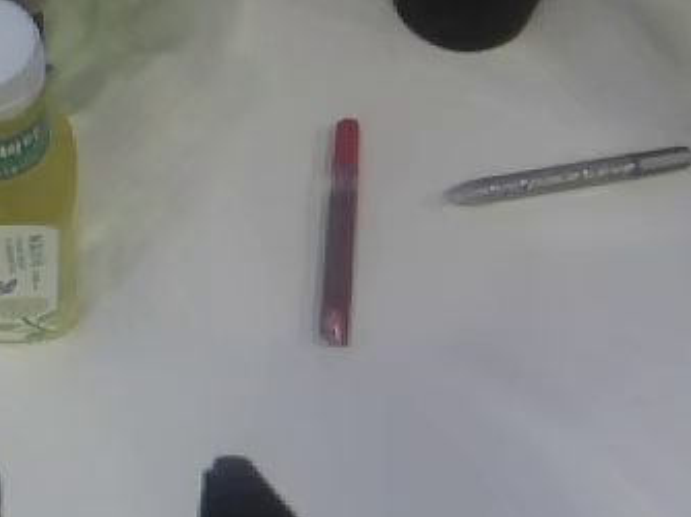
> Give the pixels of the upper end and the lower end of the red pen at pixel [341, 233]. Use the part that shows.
[348, 118] and [334, 346]
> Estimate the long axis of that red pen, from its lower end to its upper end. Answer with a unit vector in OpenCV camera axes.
x=0.05, y=-0.89, z=0.45
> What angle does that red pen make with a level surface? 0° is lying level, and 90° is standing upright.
1°
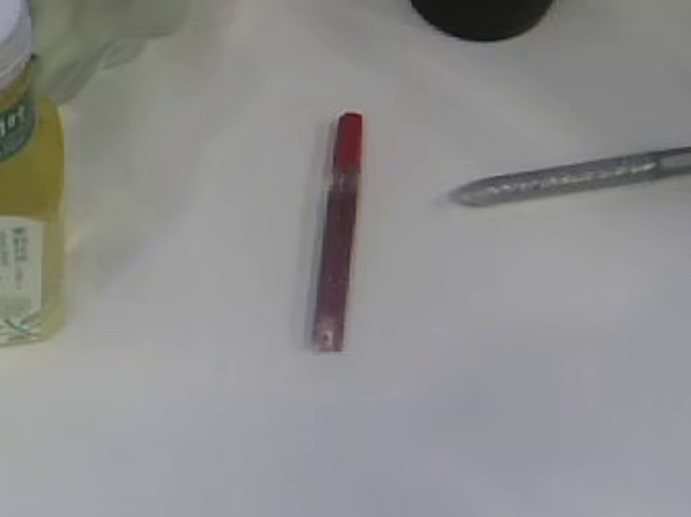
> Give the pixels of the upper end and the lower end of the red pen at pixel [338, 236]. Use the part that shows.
[353, 114] and [325, 352]
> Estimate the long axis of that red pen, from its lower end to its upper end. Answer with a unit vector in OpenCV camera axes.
x=0.07, y=-0.87, z=0.49
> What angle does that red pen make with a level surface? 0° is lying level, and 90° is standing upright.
0°
